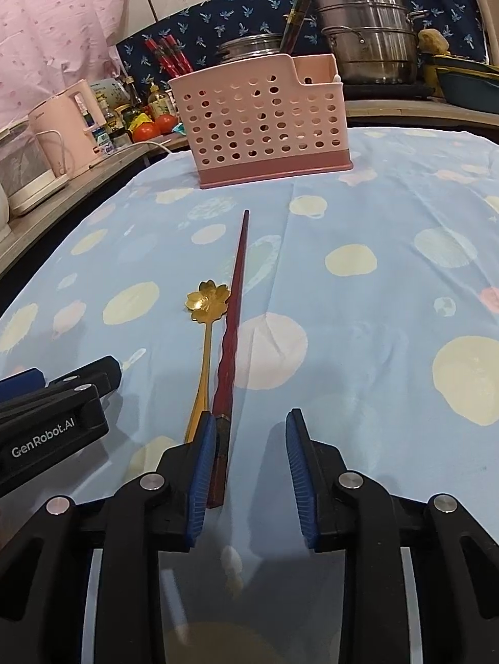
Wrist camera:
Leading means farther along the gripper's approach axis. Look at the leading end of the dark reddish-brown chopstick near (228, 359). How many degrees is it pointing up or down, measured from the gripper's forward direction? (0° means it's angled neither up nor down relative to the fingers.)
Up by 33°.
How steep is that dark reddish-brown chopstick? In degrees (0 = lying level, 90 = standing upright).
1°.
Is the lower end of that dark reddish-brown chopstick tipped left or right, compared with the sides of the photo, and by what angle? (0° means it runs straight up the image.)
Left by 6°.
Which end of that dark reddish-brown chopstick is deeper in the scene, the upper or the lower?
Upper.
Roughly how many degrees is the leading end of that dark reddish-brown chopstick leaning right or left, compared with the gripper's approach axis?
Right by 2°.
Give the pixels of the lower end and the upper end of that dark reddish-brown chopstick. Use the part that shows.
(215, 508) and (245, 210)
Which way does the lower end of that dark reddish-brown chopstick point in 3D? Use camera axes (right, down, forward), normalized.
[-0.04, 0.72, -0.69]
